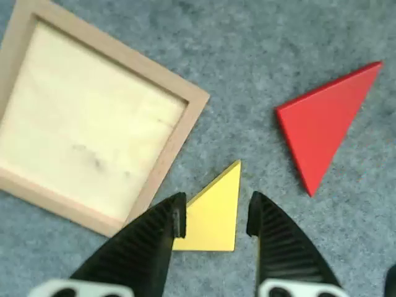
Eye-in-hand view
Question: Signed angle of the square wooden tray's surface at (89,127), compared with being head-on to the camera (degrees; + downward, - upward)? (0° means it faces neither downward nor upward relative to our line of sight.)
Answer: 14

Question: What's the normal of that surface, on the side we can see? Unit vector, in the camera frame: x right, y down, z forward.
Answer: x=-0.01, y=0.29, z=-0.96

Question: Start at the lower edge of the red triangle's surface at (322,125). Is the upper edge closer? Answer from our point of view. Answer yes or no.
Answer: Yes.

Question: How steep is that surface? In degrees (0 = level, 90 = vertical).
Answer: 2°.

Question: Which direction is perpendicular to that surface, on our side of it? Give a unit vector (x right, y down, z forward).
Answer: x=0.02, y=0.31, z=-0.95

